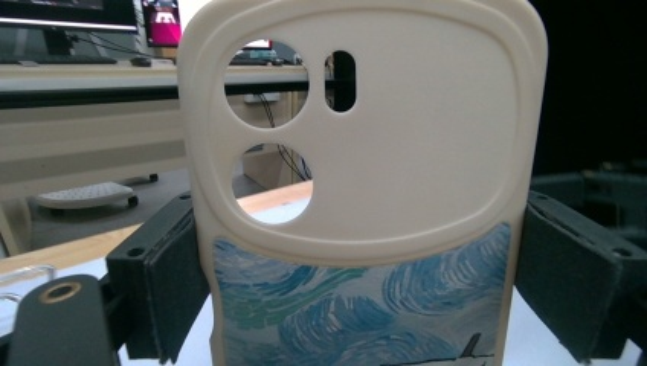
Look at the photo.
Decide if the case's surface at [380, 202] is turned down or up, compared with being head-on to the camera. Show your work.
Normal (right, down, forward): (0.04, 0.21, -0.98)
Result: Down.

